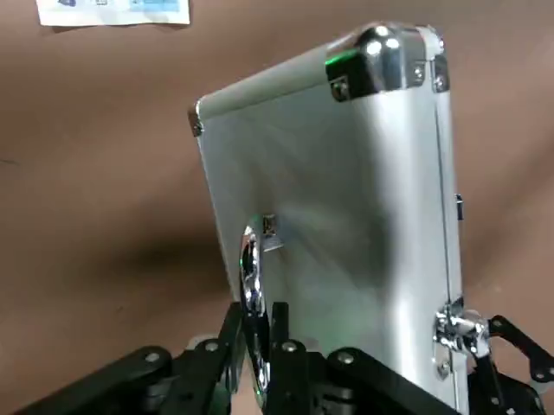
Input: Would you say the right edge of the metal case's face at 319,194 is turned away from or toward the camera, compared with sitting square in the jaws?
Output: toward the camera
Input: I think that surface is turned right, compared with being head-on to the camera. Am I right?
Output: no
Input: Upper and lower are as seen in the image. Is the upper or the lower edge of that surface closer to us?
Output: the upper edge
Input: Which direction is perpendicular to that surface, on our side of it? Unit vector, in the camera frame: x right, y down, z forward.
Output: (-0.73, 0.25, -0.64)
